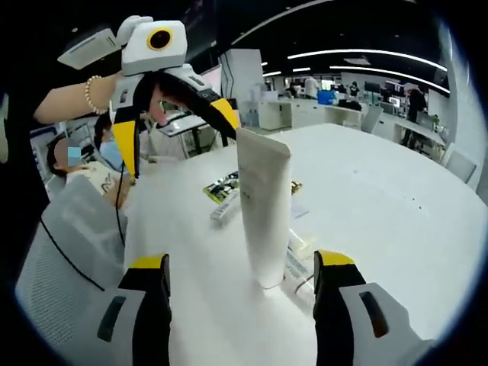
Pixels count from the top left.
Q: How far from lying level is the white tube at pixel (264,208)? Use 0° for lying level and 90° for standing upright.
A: 83 deg.
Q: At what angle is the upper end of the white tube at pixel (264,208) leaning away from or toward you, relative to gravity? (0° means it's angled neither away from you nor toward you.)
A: 7 deg away from me.
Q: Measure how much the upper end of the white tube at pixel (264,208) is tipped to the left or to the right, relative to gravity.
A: 1 deg to the left.
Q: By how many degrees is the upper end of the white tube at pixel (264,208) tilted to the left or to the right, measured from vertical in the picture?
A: 5 deg to the left.
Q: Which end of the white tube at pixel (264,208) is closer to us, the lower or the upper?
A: The upper end.
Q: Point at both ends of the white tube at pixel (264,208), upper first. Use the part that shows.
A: (256,127) and (269,288)
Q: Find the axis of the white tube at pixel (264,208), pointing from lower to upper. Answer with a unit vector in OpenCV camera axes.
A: (-0.13, -0.90, -0.42)
